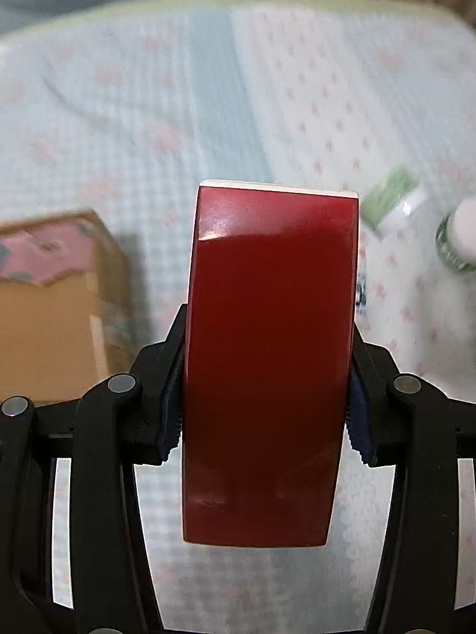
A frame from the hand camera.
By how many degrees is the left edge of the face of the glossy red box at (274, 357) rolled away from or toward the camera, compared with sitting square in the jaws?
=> 1 deg toward.
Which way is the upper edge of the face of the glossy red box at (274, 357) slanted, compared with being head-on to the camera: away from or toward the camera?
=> Toward.
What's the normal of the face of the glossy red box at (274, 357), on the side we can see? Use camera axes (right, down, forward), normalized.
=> [-0.05, 0.07, -1.00]
